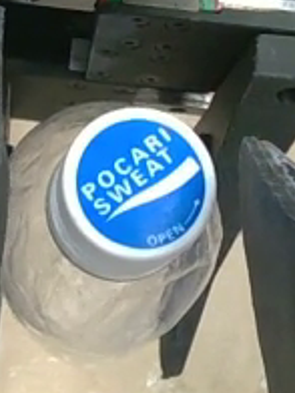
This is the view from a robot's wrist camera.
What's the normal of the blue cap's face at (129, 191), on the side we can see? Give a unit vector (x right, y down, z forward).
x=0.11, y=-0.17, z=-0.98
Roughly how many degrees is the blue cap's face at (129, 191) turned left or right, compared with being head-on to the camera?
5° right.
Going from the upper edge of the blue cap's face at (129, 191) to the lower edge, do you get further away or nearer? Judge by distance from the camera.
Nearer.
